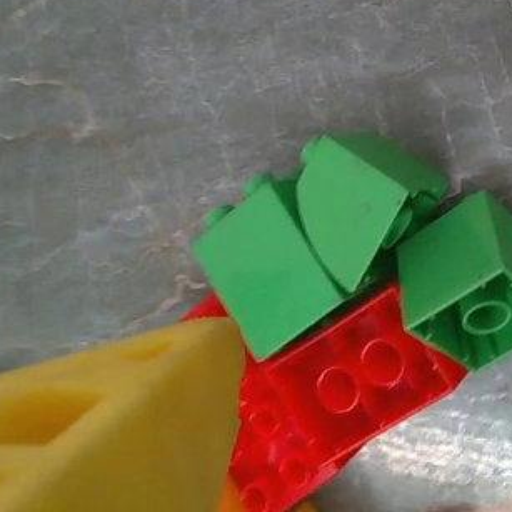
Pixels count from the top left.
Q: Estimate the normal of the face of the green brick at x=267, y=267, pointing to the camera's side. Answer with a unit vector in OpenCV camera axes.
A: [-0.59, 0.17, -0.79]
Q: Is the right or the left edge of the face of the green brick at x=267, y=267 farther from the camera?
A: the left edge
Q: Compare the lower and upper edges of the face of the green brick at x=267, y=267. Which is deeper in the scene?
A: the lower edge
